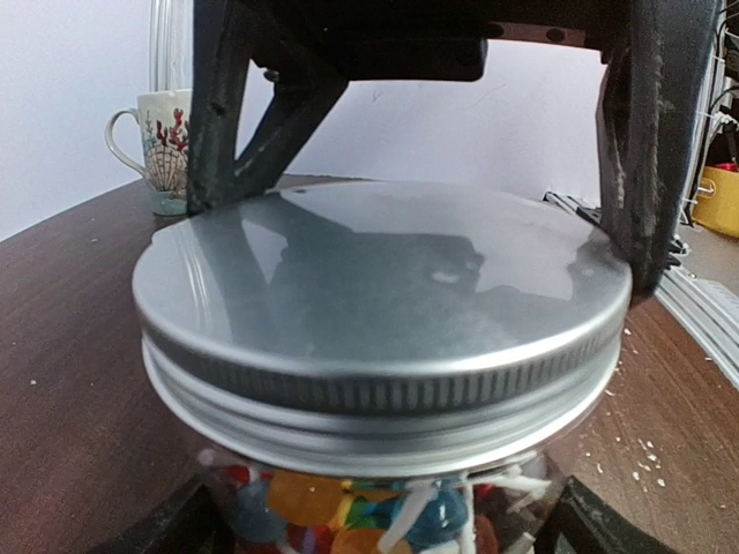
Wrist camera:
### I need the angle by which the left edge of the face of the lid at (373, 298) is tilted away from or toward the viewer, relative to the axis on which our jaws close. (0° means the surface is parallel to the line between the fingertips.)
Away by 1°

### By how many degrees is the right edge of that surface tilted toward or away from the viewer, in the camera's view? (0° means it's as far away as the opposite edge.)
Toward by 3°

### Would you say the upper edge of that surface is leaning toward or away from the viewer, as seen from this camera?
Away

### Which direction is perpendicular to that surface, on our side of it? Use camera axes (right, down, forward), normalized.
x=-0.03, y=-0.91, z=-0.41

